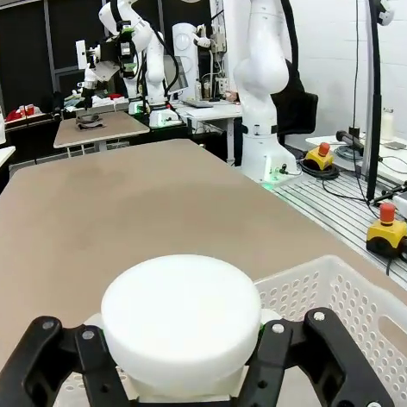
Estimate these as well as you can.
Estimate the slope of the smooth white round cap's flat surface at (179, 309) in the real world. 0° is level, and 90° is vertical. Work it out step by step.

Normal (right, down, forward): [-0.05, -0.88, -0.48]
Up: [-0.05, -0.91, -0.41]
Result: 5°

